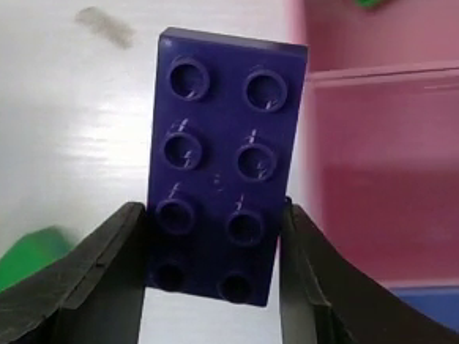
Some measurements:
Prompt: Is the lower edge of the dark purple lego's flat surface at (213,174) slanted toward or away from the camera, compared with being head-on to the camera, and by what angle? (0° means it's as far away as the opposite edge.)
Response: away from the camera by 22°

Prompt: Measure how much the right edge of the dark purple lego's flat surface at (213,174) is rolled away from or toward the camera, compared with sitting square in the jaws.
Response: toward the camera by 6°

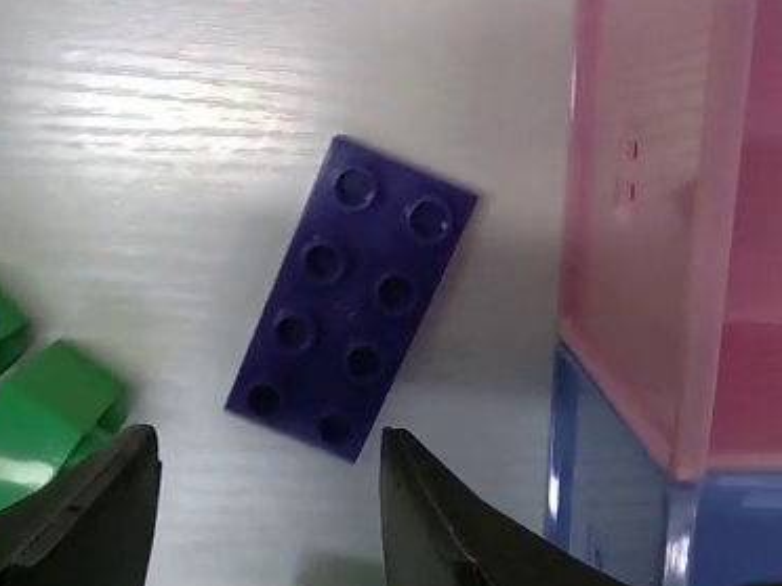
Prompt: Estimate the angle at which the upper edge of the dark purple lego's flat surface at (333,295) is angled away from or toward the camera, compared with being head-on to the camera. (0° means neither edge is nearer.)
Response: toward the camera by 9°

